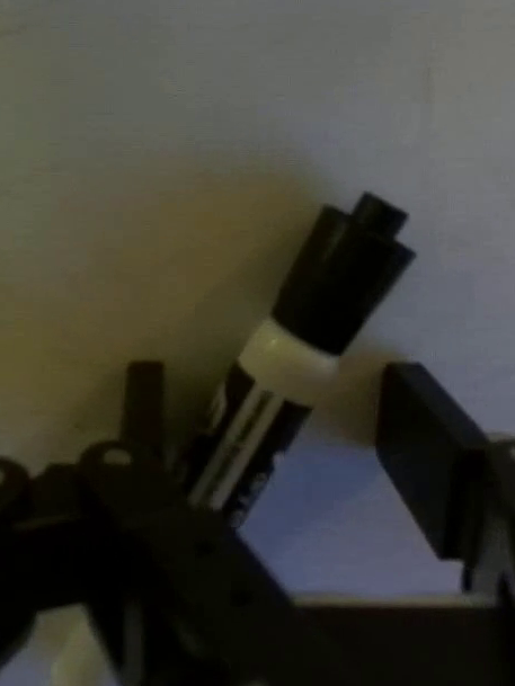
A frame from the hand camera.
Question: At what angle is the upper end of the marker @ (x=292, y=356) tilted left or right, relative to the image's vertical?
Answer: 30° right

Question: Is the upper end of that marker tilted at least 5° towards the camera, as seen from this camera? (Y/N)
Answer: Y

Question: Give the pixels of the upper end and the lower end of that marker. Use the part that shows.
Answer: (x=382, y=200) and (x=203, y=509)

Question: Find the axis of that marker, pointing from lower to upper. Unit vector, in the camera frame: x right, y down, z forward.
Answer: (0.47, -0.85, -0.24)

